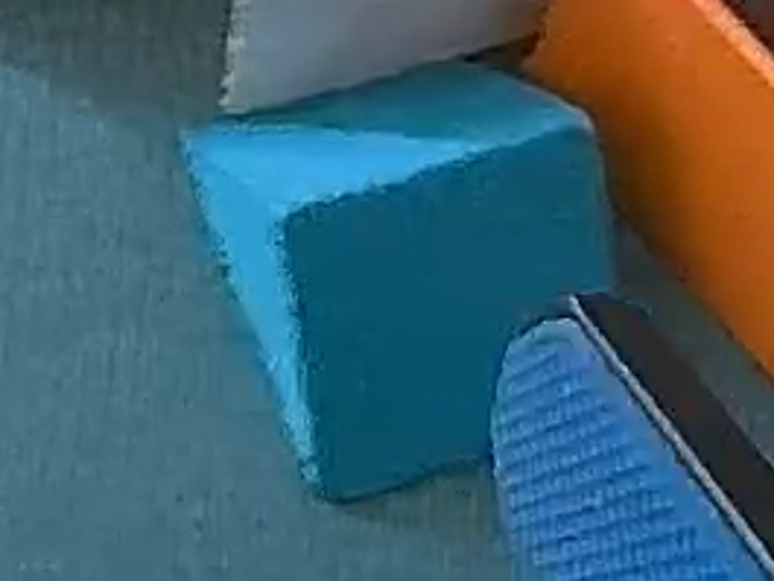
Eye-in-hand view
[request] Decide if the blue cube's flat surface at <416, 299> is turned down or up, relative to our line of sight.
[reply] down
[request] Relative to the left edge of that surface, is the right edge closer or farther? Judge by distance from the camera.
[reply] farther
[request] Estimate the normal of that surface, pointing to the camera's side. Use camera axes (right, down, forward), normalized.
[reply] x=0.35, y=0.27, z=-0.90
